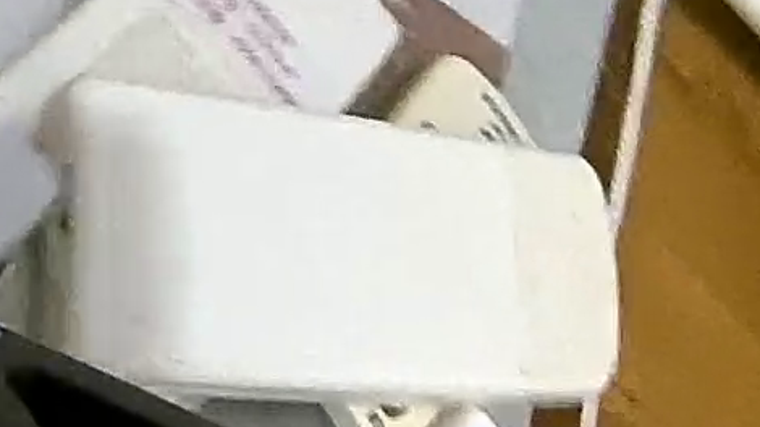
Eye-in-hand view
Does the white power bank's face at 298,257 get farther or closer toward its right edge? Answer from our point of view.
Farther
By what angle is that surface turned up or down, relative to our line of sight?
Up by 17 degrees
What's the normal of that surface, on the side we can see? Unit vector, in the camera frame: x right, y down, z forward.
x=0.62, y=-0.28, z=-0.73
